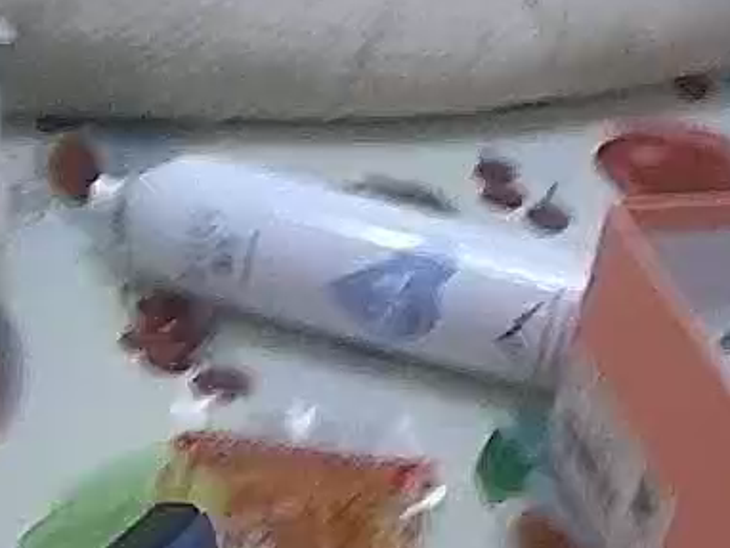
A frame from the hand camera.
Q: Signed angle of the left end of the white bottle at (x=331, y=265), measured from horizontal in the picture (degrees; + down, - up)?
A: -14
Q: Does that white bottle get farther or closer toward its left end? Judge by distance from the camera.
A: Farther
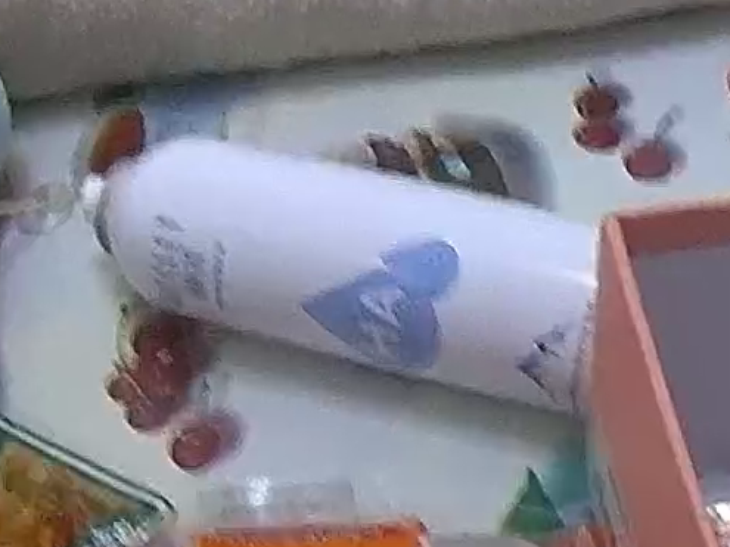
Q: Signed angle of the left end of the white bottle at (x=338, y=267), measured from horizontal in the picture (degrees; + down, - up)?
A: -15
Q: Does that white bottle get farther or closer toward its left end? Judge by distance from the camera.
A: Farther
